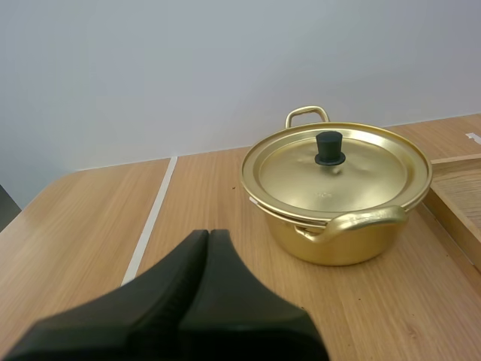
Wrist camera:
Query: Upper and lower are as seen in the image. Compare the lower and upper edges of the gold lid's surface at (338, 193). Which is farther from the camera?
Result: upper
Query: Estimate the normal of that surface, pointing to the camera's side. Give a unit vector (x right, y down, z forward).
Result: x=-0.16, y=-0.82, z=-0.55
